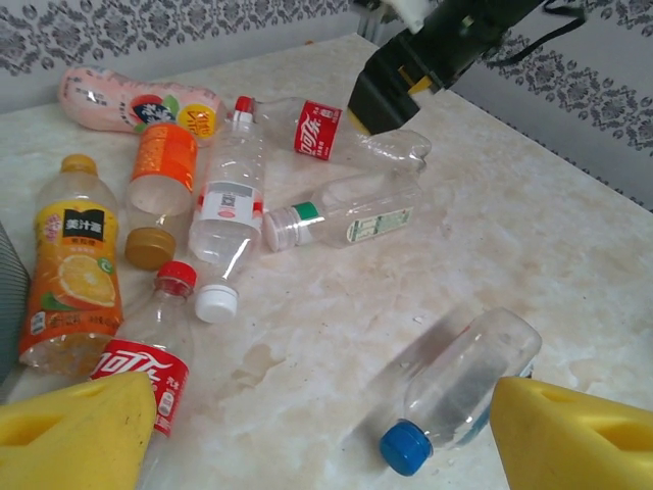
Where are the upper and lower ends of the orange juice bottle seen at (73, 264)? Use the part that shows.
(82, 155) and (65, 376)
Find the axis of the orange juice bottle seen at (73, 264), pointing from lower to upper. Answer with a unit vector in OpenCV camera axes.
(-0.30, -0.77, 0.57)
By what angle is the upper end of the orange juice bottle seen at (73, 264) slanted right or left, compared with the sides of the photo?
right by 4°
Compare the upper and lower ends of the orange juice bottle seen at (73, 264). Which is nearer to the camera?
the lower end
